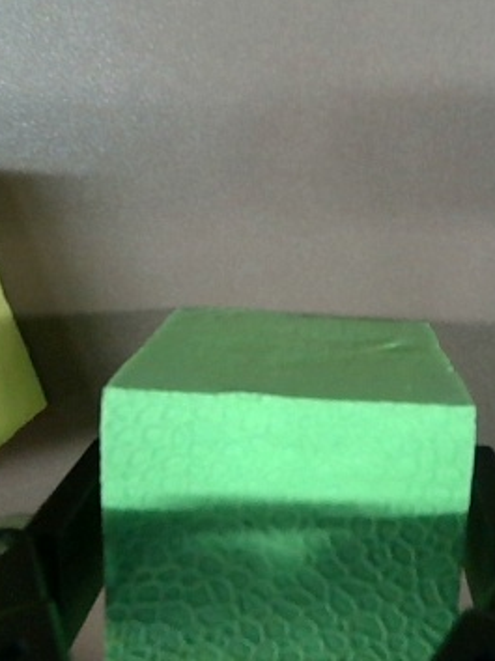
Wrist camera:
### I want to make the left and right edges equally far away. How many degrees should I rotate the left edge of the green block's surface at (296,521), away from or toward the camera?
Turn it 3 deg toward the camera

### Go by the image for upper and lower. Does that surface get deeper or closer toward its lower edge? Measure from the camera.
Deeper

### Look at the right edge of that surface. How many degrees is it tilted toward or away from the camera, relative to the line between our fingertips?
1 deg away

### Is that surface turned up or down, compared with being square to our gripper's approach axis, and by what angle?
0 deg

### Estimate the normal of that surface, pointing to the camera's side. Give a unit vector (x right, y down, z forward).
[-0.11, 0.24, -0.96]

